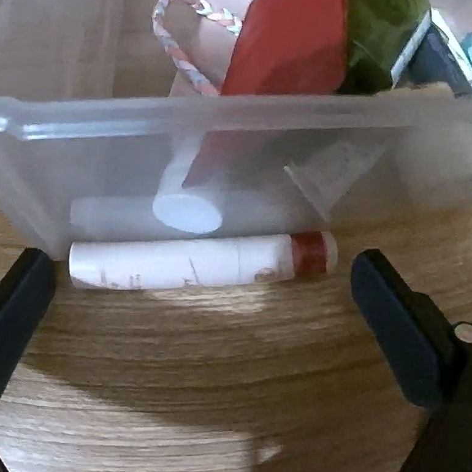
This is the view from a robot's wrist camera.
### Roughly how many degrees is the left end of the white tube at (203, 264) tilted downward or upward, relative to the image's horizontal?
5° downward

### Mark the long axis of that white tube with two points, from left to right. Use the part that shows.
(68, 270) and (337, 249)

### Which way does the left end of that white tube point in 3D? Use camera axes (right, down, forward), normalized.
(-0.98, 0.08, -0.17)

